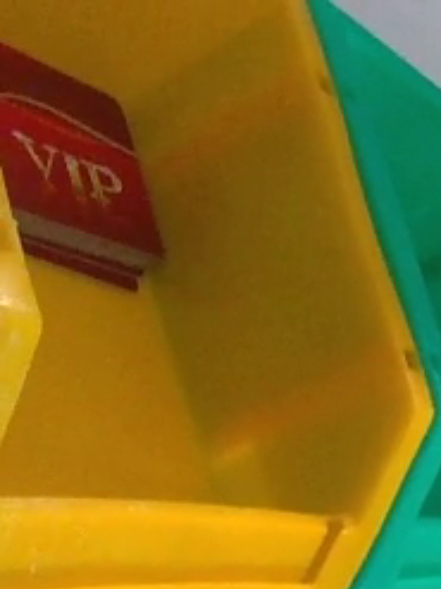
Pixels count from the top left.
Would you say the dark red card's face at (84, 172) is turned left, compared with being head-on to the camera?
No.

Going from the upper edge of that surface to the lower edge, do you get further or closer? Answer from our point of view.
Closer.

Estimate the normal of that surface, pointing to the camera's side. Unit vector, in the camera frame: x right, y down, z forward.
(0.70, -0.38, -0.60)

